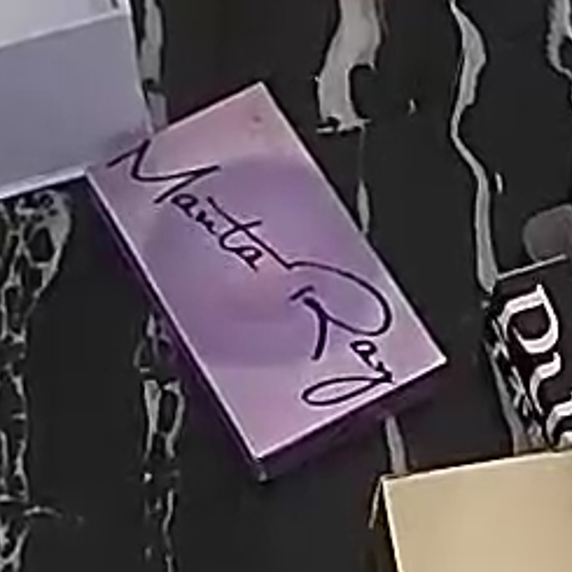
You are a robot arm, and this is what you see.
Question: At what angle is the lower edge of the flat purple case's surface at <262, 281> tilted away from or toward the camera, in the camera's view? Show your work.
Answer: Normal (right, down, forward): [-0.01, -0.46, -0.89]
Result: 27 degrees toward.

